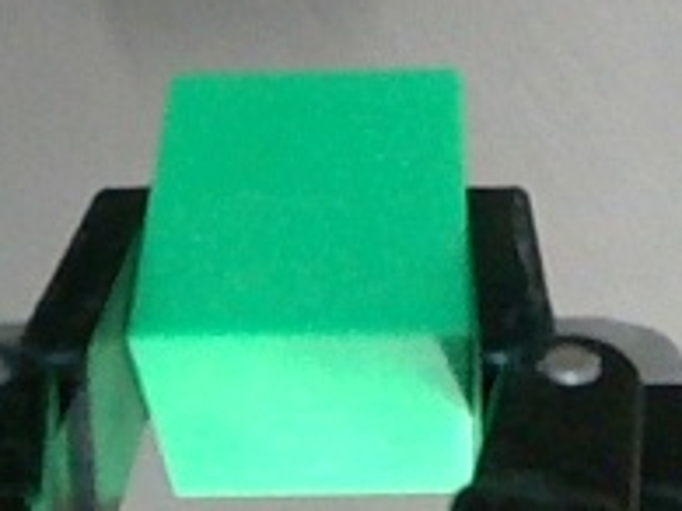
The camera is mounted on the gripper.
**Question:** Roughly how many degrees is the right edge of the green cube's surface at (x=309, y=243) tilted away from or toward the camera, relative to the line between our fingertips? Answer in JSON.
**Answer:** {"direction": "none", "degrees": 0}

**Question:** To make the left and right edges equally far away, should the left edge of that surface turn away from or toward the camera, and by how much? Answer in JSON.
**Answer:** {"turn": "toward", "degrees": 4}

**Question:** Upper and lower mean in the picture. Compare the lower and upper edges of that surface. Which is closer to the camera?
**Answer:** lower

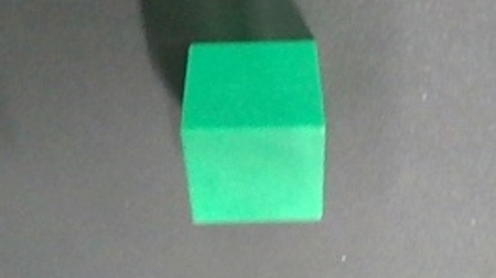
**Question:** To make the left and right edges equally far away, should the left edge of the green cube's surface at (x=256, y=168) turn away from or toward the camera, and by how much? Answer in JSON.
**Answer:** {"turn": "toward", "degrees": 2}

